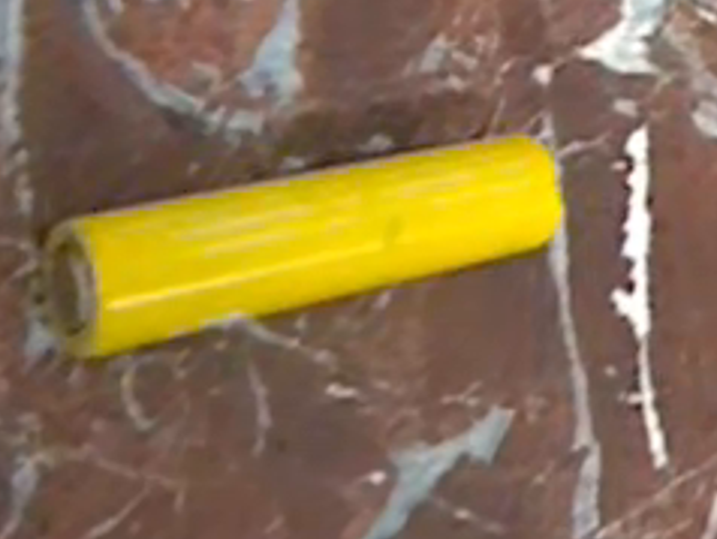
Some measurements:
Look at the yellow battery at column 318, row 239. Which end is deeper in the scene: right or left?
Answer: Right
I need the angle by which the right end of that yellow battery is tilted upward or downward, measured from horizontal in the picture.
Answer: Up by 12 degrees
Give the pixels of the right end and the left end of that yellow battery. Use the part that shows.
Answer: column 559, row 186 and column 53, row 296
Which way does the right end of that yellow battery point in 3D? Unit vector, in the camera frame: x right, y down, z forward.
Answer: x=0.87, y=-0.17, z=0.47
